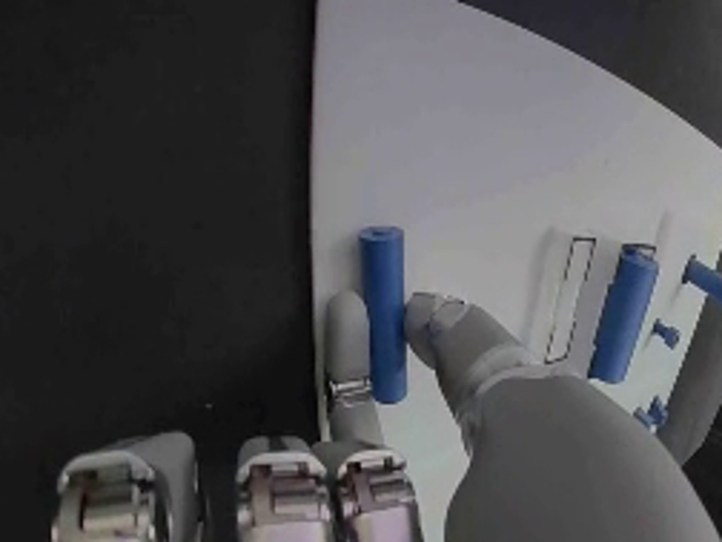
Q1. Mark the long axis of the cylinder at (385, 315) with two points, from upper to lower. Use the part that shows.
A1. (382, 226) and (390, 403)

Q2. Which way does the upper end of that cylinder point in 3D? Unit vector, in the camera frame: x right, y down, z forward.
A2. (-0.07, -0.95, -0.31)

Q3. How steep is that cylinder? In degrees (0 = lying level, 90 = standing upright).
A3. 2°

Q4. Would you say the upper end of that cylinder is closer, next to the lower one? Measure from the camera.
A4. yes

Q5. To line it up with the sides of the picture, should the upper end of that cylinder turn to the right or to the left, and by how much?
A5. turn it 3° to the right

